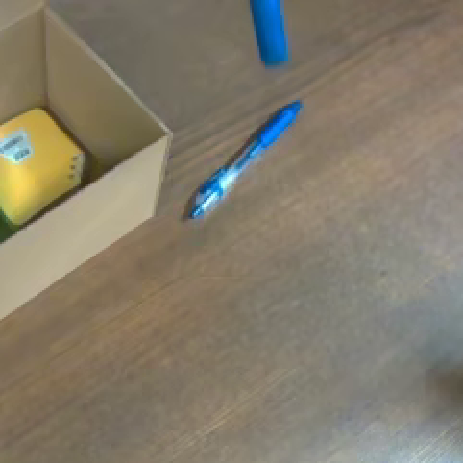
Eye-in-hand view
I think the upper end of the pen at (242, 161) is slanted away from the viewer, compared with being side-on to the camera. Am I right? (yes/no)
Yes
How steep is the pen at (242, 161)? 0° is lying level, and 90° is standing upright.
2 deg
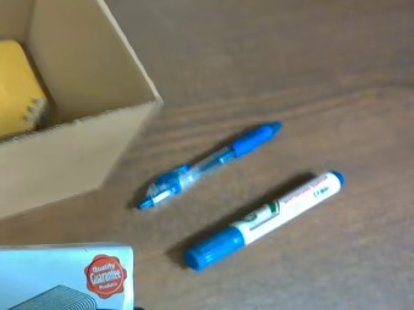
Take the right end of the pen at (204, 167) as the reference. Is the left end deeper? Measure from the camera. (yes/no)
No
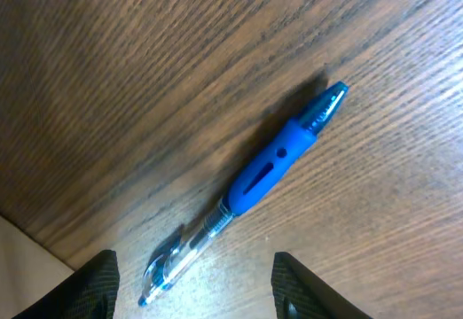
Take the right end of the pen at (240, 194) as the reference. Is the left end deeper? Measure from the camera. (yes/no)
Yes
